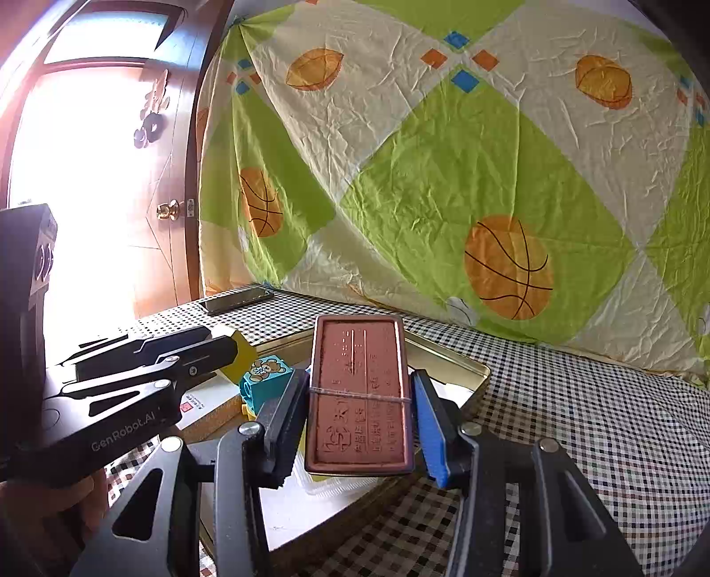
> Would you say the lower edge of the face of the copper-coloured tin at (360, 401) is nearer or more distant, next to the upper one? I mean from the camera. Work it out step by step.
Normal (right, down, forward): (-0.02, -0.65, -0.76)
Result: Nearer.
